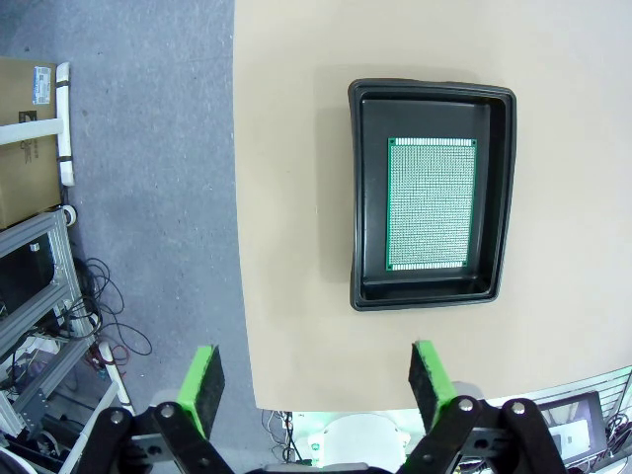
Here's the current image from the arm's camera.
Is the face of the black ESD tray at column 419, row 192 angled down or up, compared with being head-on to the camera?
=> Down.
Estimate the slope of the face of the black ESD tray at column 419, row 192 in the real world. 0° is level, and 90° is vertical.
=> 1°.
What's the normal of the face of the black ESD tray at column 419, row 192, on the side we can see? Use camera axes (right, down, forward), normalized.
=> [-0.01, 0.34, -0.94]
